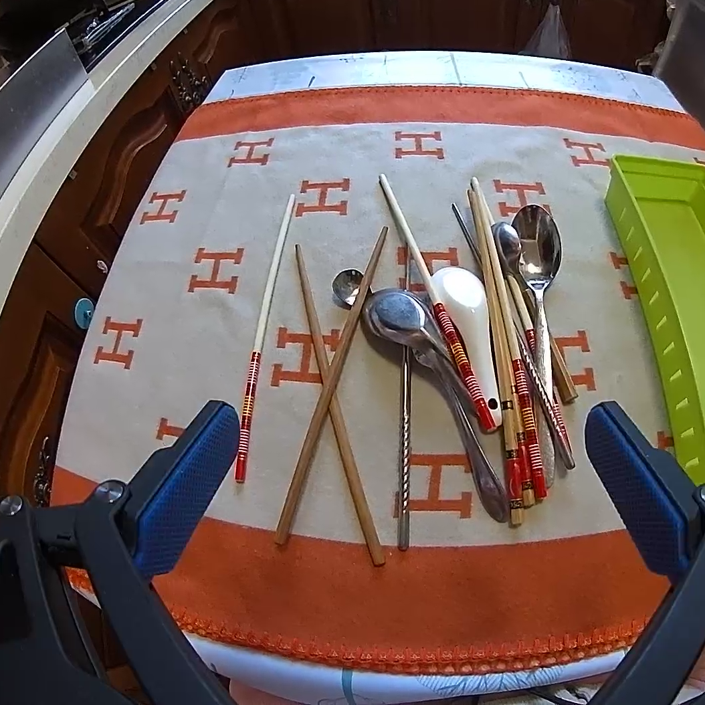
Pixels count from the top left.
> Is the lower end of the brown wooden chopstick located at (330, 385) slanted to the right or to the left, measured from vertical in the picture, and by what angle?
19 degrees left
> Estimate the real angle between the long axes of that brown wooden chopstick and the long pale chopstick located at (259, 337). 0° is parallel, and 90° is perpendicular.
14 degrees
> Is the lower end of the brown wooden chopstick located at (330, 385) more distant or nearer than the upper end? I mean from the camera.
nearer
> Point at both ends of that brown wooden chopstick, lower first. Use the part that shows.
(278, 544) and (387, 226)
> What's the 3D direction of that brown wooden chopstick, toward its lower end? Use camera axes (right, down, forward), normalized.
[-0.31, 0.90, -0.30]
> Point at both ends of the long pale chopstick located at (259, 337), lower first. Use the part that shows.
(238, 482) and (293, 193)
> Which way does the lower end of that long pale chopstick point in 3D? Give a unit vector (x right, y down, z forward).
[-0.08, 0.92, -0.38]
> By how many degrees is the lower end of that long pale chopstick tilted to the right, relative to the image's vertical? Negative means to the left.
-11
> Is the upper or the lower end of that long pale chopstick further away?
upper
